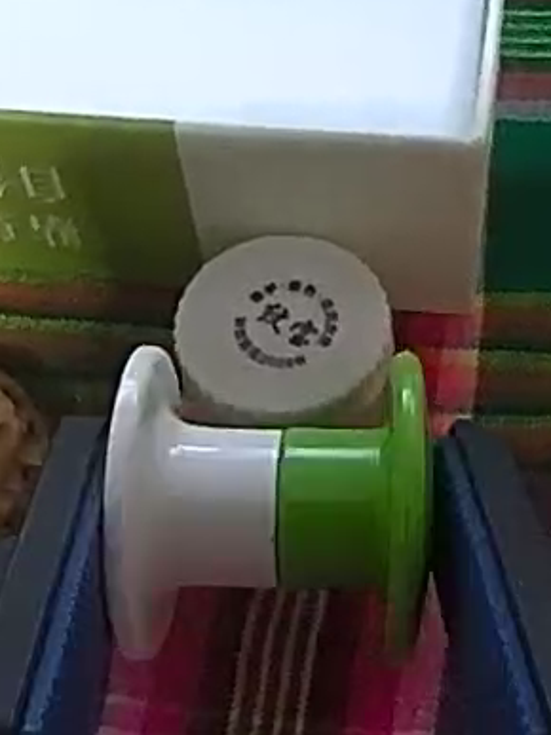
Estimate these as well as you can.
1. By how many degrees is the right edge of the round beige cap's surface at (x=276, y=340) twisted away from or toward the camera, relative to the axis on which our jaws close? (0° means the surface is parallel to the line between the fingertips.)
8 deg toward the camera
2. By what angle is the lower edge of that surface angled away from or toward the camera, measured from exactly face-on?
31 deg toward the camera
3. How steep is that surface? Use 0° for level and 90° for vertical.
3 deg
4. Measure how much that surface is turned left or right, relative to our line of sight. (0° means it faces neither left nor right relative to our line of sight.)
8 deg left
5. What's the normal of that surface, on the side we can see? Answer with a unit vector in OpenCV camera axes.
[-0.12, -0.49, -0.86]
